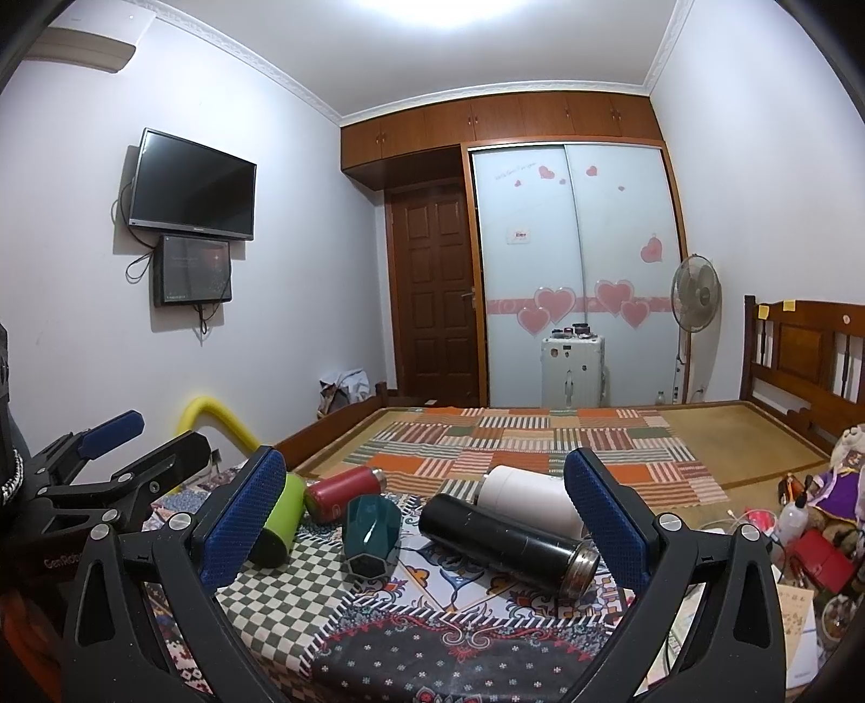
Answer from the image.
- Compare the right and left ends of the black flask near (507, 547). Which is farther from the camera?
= the left end
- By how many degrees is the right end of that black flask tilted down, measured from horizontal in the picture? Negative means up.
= 22
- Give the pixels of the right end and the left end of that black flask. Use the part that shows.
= (593, 578) and (422, 509)
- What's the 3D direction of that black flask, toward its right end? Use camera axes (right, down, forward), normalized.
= [0.72, 0.04, -0.69]
